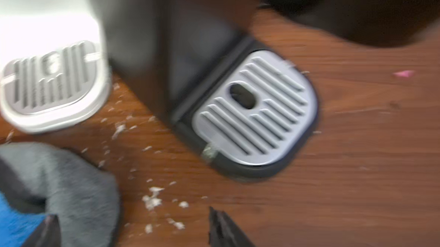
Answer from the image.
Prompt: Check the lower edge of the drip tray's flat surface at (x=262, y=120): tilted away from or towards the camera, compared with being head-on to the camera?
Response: Towards the camera

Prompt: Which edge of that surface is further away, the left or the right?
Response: The right edge

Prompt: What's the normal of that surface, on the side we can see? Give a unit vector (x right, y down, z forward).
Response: x=0.16, y=-0.33, z=-0.93

